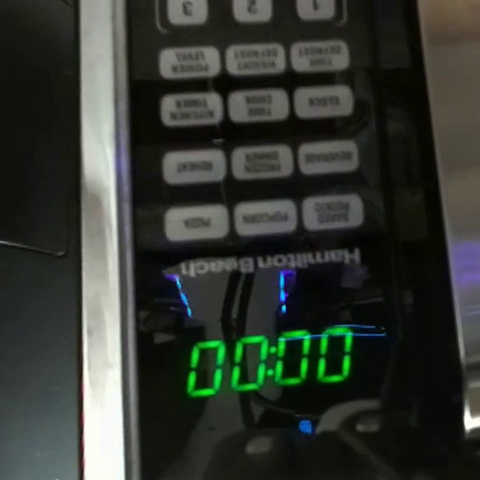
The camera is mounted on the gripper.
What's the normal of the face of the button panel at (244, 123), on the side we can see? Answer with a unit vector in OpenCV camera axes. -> x=-0.25, y=-0.29, z=-0.93
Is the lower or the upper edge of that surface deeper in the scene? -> the upper edge
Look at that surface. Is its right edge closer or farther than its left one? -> closer
